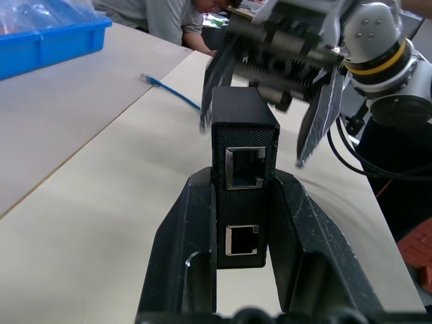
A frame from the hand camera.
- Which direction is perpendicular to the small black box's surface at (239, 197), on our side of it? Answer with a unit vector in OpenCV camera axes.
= x=0.06, y=0.30, z=-0.95
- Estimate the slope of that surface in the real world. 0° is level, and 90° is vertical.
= 70 degrees.
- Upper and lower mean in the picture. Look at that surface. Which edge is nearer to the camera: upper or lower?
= Upper.
